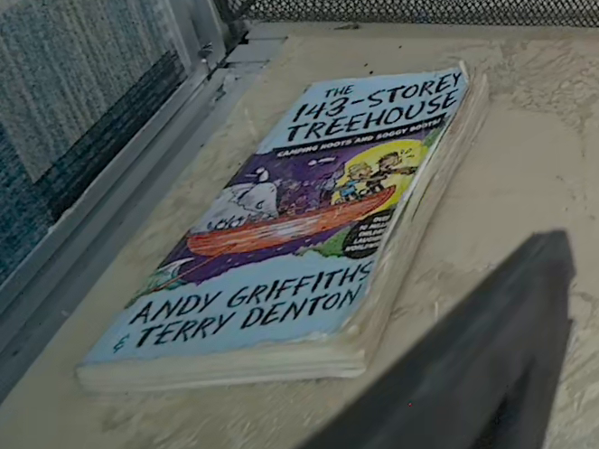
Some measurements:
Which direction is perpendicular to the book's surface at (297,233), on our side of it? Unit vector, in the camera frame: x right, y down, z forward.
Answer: [-0.37, -0.67, -0.64]
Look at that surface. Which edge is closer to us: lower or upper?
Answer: the lower edge
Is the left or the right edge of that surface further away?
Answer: the left edge
